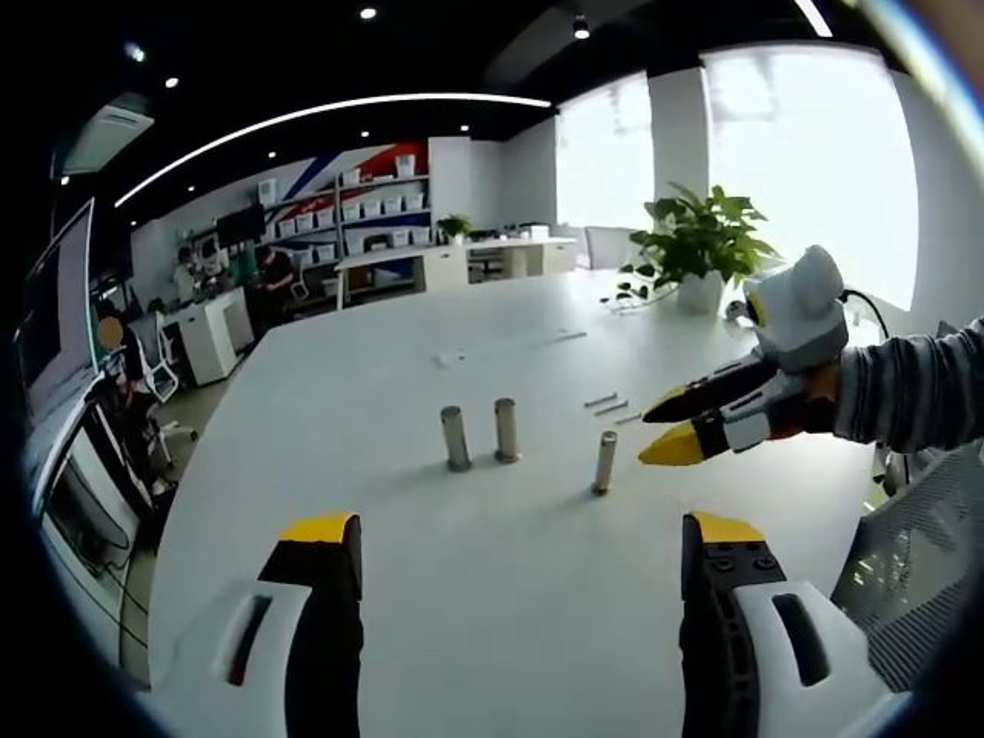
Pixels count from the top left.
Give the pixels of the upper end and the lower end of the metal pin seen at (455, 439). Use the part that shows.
(450, 406) and (460, 471)
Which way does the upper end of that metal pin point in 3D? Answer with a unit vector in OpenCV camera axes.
(-0.06, -0.91, -0.41)
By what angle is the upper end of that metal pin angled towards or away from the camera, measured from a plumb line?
Away by 1 deg.
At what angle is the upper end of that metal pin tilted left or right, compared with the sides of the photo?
Left by 9 deg.
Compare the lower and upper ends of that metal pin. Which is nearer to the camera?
Upper.
